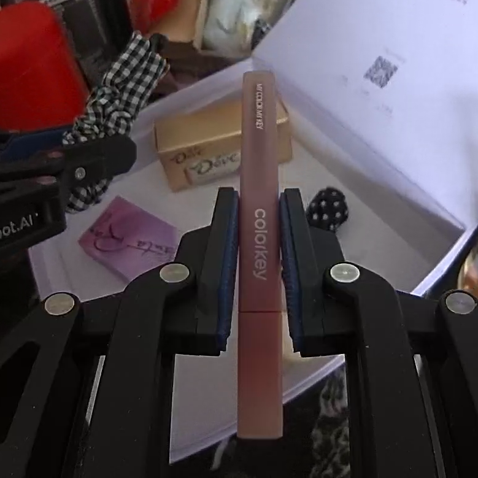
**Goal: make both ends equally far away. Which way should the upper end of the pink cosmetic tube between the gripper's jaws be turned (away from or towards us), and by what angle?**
Turn it 25 degrees towards us

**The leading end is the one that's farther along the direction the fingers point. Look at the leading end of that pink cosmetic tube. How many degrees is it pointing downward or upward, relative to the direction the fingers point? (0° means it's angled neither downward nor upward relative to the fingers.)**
32 degrees up

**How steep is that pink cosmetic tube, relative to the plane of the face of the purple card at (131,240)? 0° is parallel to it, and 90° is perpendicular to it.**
4 degrees

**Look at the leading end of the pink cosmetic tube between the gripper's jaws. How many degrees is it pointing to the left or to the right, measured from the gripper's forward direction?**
1 degree left

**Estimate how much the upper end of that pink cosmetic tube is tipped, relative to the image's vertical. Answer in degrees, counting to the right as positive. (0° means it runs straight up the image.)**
-1

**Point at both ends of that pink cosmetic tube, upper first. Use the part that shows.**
(257,71) and (263,441)

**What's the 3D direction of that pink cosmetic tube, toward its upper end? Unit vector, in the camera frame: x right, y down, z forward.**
[0.02, -0.93, 0.37]

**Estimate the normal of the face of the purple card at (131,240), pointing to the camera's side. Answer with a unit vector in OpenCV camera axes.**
[-0.17, -0.44, -0.88]

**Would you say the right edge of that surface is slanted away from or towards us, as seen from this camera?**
Towards

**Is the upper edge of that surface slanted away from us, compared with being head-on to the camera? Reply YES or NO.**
YES

